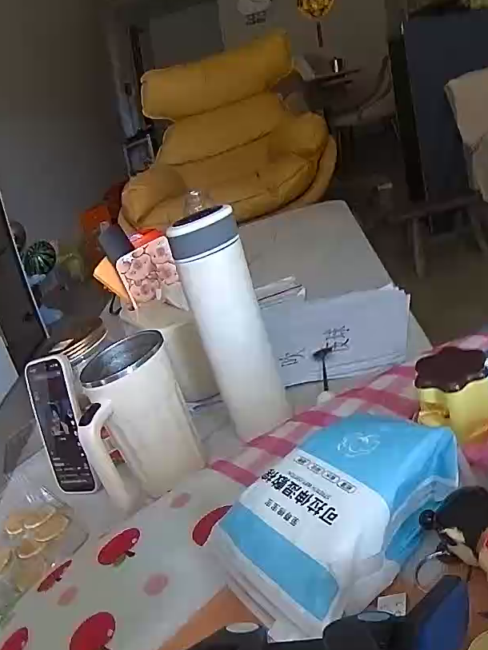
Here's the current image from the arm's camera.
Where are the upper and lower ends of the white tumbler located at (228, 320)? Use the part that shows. (198, 207) and (266, 432)
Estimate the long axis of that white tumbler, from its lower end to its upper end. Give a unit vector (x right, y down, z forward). x=-0.30, y=-0.90, z=-0.32
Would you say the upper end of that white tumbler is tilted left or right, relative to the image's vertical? Left.
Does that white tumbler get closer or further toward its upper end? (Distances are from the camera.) Closer.
